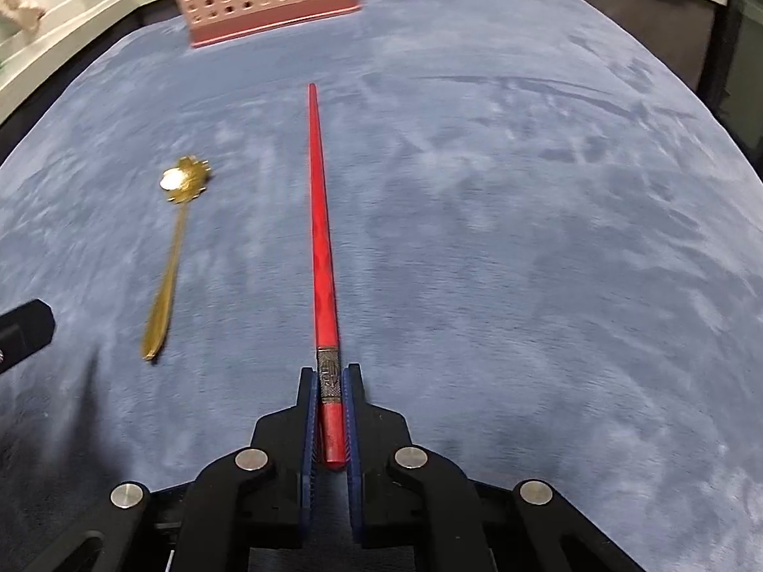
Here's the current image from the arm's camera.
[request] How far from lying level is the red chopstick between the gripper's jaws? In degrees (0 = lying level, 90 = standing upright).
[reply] 2°.
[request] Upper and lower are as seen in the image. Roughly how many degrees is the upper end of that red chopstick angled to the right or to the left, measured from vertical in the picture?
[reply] 3° left.
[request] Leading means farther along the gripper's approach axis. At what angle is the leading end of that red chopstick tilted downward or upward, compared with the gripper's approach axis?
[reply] 38° up.
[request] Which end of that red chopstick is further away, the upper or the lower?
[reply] Upper.
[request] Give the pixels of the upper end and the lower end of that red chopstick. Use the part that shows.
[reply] <312, 84> and <335, 469>
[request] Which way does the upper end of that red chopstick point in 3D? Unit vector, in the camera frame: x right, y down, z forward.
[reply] x=-0.13, y=-0.80, z=0.59
